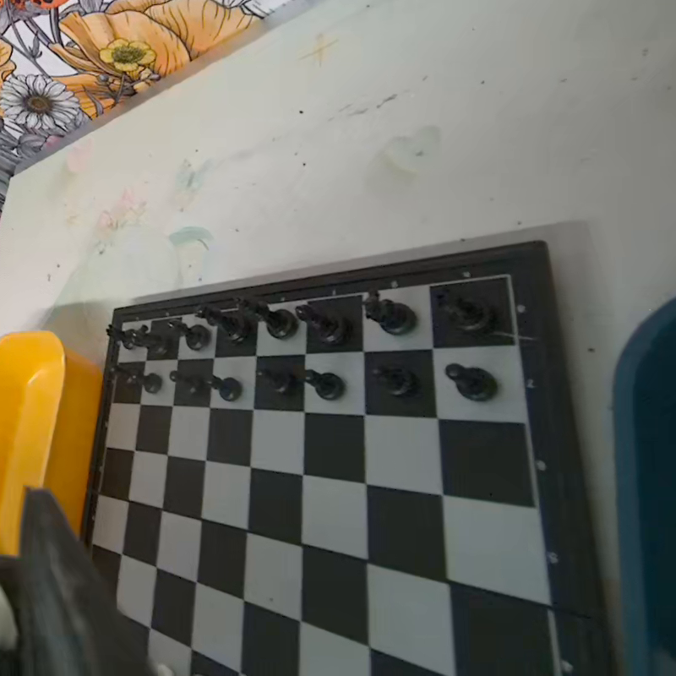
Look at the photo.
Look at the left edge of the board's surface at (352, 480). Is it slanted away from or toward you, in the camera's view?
away from me
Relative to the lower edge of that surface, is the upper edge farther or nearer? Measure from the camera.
farther
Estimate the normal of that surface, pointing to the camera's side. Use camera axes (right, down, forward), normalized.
(-0.51, -0.30, -0.81)
